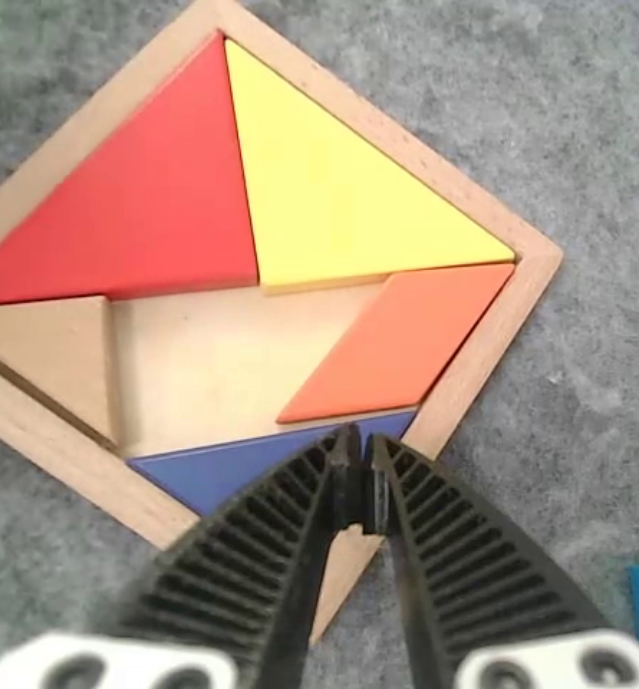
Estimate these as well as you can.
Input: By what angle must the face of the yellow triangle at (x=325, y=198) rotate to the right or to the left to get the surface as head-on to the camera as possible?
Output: turn it 7 degrees left
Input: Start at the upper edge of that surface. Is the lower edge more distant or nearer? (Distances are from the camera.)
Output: nearer
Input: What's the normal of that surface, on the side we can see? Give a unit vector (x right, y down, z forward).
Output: (0.10, -0.21, -0.97)
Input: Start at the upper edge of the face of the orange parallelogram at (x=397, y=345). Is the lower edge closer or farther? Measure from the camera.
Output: closer
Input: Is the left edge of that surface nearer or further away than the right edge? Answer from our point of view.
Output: nearer
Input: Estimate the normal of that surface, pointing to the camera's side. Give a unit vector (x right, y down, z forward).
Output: (0.07, -0.21, -0.97)
